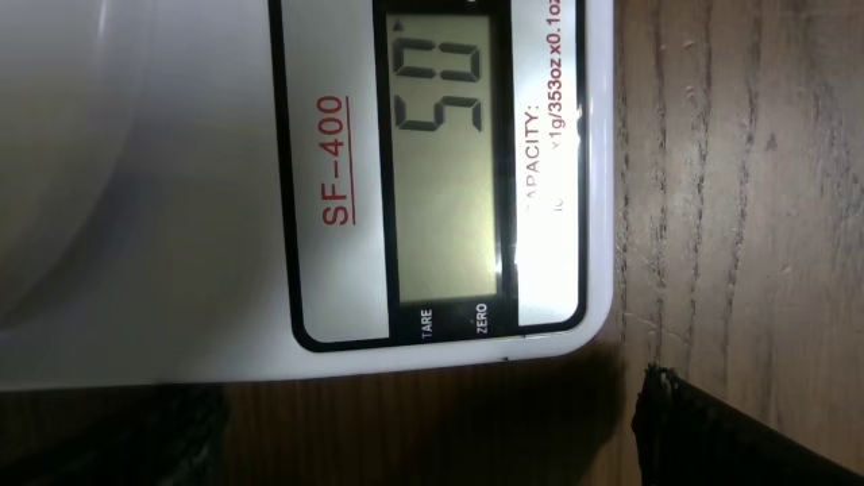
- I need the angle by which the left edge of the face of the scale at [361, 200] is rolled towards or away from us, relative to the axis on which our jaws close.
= towards by 7 degrees
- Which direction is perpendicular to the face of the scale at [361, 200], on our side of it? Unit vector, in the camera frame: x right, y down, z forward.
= [0.11, 0.08, -0.99]
